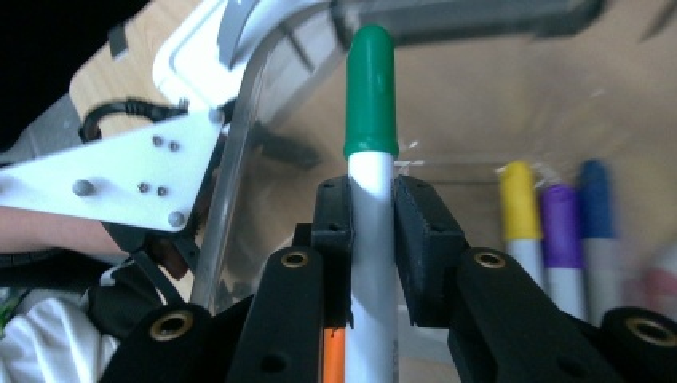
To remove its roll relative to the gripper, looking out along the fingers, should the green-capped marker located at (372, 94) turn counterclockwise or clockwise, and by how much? Turn it 4 degrees counterclockwise.
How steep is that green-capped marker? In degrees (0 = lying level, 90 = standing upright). 6 degrees.
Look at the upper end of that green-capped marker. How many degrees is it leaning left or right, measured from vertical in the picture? 3 degrees right.
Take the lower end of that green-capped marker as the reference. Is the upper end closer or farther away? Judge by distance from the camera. Farther away.
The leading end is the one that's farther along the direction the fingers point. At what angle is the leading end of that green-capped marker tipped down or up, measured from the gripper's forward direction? 62 degrees up.
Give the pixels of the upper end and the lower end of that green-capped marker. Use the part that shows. (376, 24) and (369, 157)
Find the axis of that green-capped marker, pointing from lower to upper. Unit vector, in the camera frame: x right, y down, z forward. (0.07, -0.98, 0.18)
